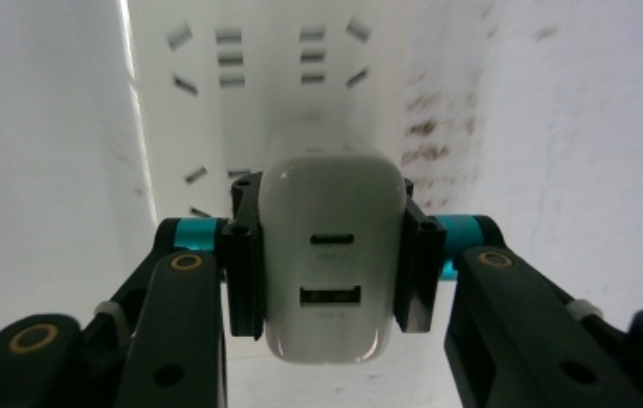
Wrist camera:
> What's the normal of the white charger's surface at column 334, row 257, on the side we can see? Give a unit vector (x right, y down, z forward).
x=0.14, y=0.29, z=-0.95
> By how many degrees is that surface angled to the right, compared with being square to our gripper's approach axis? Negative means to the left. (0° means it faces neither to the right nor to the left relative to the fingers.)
2
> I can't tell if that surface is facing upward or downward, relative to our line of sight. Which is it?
Downward
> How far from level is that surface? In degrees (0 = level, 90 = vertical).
4 degrees
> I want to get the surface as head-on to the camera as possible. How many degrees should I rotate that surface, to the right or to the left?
Turn it to the left by 11 degrees
